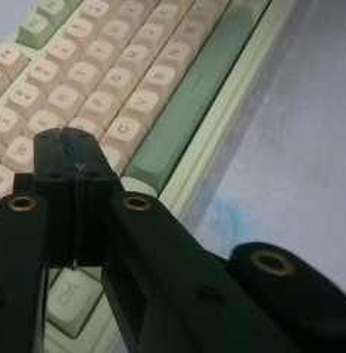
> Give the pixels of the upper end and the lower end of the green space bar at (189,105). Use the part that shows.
(246,7) and (143,184)
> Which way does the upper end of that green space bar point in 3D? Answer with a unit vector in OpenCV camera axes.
[0.40, -0.78, 0.48]
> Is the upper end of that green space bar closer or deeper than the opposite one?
deeper
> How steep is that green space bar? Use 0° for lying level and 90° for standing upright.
1°
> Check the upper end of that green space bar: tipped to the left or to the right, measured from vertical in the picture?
right
